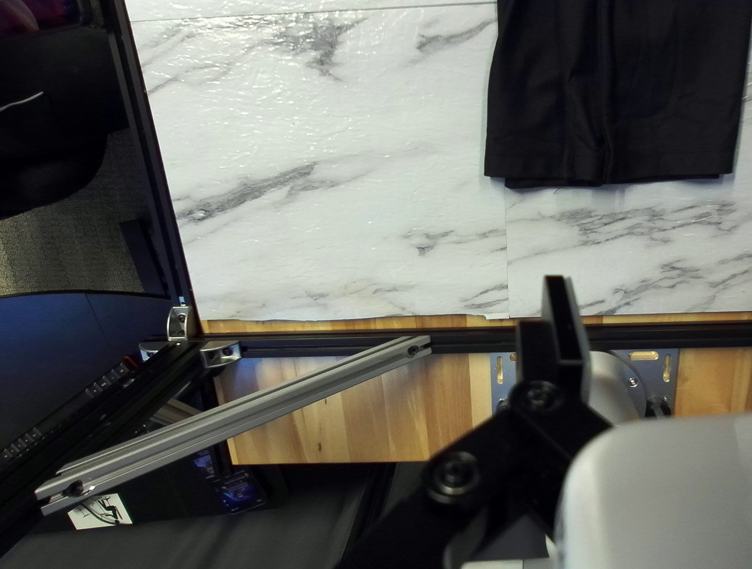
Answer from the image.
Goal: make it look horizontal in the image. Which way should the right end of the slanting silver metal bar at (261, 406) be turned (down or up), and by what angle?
Turn it 22 degrees down.
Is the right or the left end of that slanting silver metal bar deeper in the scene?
Right.
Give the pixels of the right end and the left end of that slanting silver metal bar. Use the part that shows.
(429, 338) and (36, 498)
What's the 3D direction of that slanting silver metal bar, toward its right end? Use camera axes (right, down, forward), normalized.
[0.87, -0.29, 0.39]
